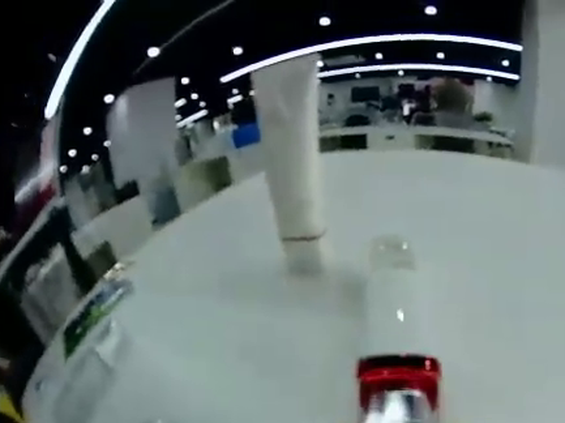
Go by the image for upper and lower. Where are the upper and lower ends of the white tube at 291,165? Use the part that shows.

283,59 and 310,273

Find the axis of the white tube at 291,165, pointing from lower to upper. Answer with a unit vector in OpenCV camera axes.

[-0.21, -0.95, -0.24]

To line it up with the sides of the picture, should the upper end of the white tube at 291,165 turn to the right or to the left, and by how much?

turn it 7 degrees right

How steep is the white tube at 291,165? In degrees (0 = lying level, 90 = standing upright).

87 degrees

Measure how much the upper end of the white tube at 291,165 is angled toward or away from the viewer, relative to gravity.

3 degrees away

